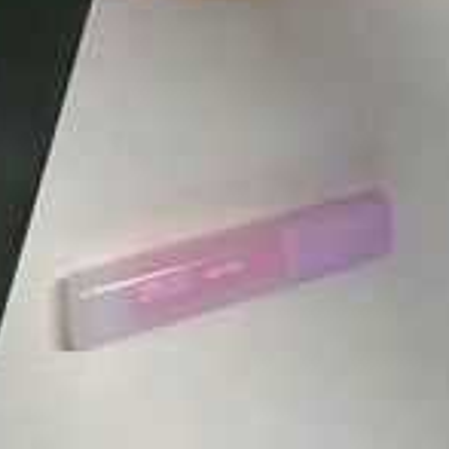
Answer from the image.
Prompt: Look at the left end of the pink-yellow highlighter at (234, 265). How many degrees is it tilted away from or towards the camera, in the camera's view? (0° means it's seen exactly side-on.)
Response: 23° towards

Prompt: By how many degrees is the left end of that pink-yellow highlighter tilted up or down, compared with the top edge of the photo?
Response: 16° down

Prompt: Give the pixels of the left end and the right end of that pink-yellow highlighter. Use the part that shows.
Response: (64, 316) and (393, 218)

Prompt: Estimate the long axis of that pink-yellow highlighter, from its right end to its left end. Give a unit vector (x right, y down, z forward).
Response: x=-0.90, y=0.21, z=-0.38

